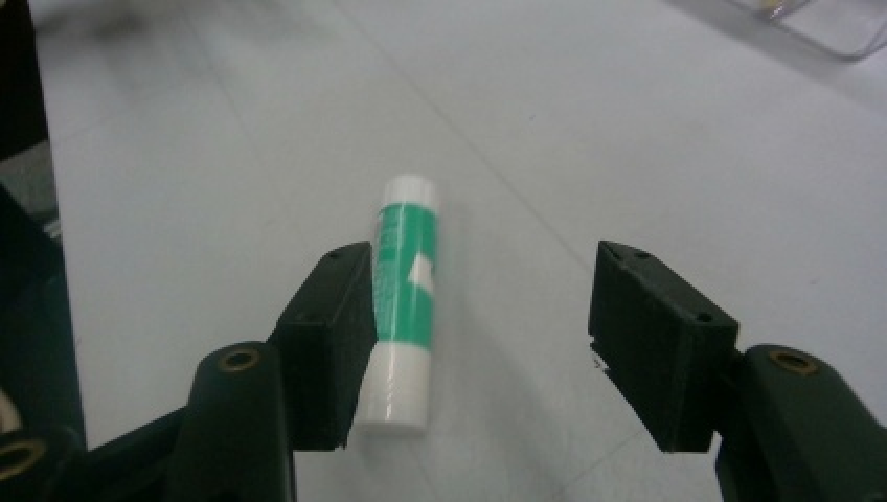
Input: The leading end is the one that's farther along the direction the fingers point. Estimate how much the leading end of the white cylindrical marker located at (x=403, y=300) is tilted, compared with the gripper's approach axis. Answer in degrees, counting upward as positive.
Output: 43
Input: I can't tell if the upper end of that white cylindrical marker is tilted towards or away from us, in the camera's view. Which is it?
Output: away
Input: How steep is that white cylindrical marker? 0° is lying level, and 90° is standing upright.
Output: 0°
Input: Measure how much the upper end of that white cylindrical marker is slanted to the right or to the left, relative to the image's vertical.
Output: 4° right
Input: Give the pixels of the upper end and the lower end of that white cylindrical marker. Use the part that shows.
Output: (x=412, y=176) and (x=393, y=433)
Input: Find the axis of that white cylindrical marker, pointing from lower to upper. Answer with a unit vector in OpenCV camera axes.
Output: [0.03, -0.87, 0.49]
